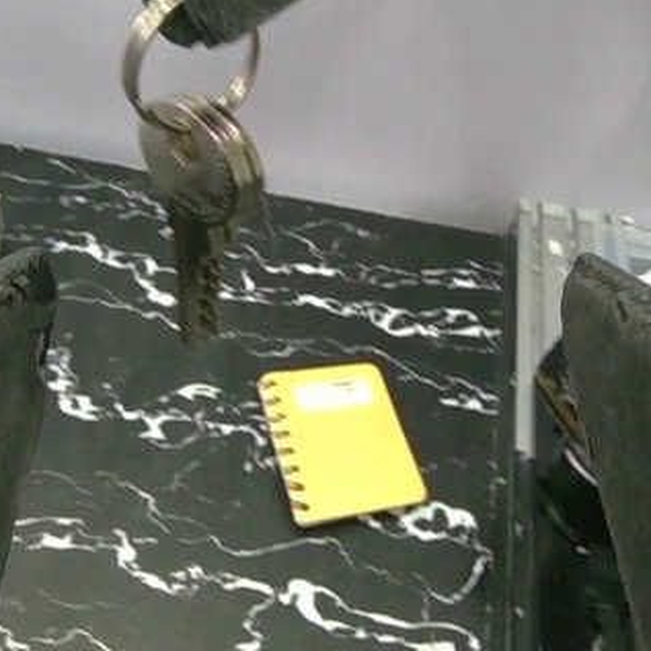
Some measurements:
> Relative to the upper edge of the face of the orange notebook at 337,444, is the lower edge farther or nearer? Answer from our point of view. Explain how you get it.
Normal (right, down, forward): (0.13, -0.67, -0.73)
Result: Nearer.
